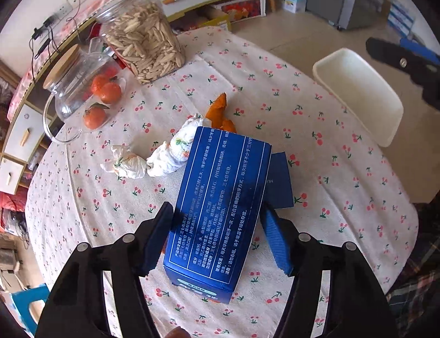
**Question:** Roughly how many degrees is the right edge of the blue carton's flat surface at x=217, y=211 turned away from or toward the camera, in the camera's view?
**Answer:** 7 degrees toward

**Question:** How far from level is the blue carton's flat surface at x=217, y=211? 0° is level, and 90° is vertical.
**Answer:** 3 degrees

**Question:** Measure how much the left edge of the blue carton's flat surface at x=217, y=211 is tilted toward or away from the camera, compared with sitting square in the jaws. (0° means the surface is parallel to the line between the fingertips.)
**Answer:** 8 degrees away

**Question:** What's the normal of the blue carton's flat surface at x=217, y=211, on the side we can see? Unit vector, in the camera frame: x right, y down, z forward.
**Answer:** x=-0.11, y=-0.19, z=-0.98

